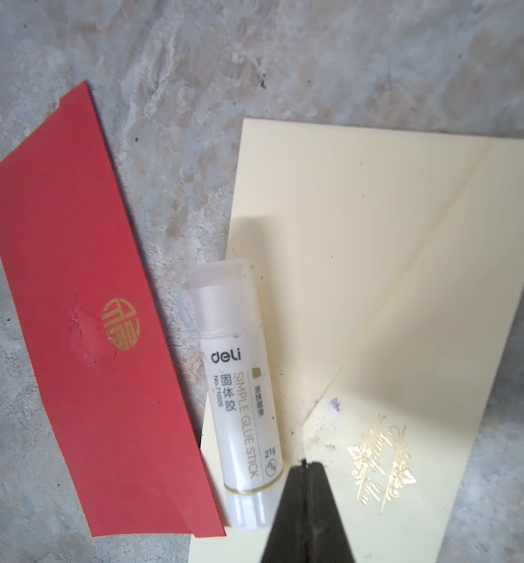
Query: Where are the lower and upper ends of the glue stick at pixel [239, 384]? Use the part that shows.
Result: [262, 527] and [219, 261]
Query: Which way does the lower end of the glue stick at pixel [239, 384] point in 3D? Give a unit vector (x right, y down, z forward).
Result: (0.15, 0.99, 0.04)
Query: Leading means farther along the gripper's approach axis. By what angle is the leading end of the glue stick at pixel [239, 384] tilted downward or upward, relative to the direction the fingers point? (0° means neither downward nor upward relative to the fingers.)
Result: upward by 70 degrees
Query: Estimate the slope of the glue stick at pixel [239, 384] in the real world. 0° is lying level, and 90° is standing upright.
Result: 1 degree
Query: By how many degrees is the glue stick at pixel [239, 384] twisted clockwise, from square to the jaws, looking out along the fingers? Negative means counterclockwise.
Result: -9
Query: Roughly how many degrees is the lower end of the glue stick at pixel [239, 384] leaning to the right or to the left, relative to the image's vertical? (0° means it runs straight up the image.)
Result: to the right by 9 degrees
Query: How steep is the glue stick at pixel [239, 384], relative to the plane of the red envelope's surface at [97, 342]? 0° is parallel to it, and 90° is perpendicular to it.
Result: 2 degrees
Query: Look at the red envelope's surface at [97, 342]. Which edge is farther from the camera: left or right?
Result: the left edge
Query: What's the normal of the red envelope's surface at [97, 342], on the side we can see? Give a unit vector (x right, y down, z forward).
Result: (-0.47, 0.08, -0.88)
